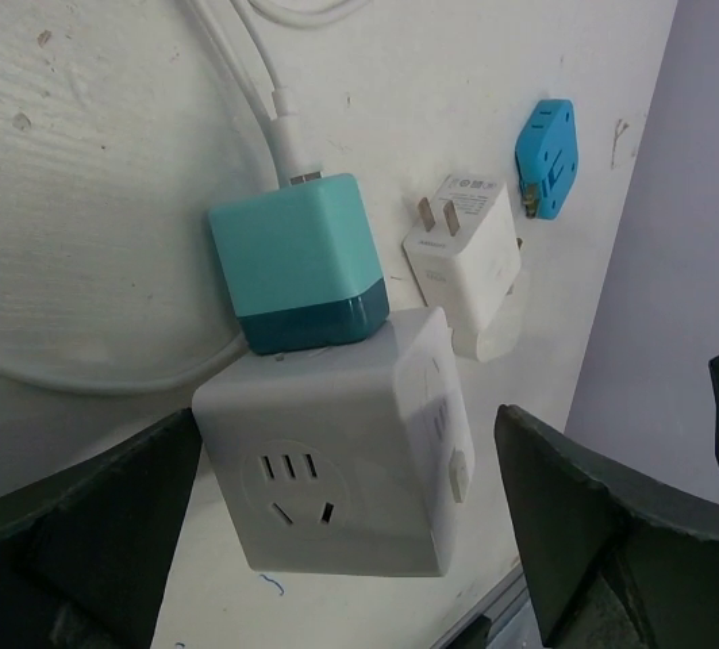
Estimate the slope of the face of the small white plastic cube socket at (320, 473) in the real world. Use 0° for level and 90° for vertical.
66°
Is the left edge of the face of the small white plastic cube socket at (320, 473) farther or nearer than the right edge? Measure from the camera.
Farther
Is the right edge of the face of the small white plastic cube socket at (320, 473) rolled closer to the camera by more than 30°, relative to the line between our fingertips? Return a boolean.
False
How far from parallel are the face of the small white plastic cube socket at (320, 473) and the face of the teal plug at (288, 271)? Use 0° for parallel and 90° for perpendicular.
2°
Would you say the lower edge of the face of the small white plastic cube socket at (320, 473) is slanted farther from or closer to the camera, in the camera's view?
Farther
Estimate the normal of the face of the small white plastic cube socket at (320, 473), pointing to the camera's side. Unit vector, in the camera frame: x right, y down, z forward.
(-0.27, 0.29, -0.92)
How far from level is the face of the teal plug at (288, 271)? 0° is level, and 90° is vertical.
68°
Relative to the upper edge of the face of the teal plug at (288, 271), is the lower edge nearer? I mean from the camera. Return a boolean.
False
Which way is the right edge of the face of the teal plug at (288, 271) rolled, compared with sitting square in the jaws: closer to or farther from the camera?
Closer
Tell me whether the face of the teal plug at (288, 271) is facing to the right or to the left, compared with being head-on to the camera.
Left
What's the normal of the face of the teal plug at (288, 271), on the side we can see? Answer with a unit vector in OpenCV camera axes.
(-0.29, 0.27, -0.92)
